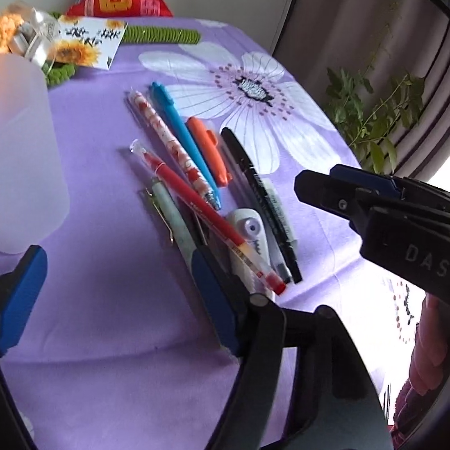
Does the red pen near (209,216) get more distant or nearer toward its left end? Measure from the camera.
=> More distant
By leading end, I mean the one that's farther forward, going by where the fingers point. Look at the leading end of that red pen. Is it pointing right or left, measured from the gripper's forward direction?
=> Left
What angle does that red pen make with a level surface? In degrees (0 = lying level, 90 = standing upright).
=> 7 degrees
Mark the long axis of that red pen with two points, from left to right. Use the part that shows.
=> (132,142) and (282,292)
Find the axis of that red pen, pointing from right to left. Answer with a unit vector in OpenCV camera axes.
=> [-0.71, -0.69, 0.16]
